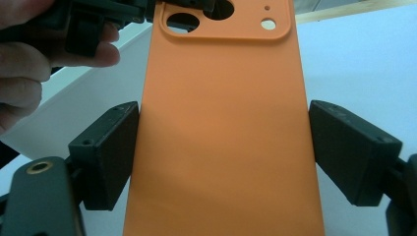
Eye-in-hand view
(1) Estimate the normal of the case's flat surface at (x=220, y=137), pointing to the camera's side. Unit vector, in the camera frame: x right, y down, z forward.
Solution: [-0.01, -0.39, -0.92]
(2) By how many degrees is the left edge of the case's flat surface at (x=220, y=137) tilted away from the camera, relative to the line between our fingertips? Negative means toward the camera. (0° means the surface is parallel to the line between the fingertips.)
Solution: 1
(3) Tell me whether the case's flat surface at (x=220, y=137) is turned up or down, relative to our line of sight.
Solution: up
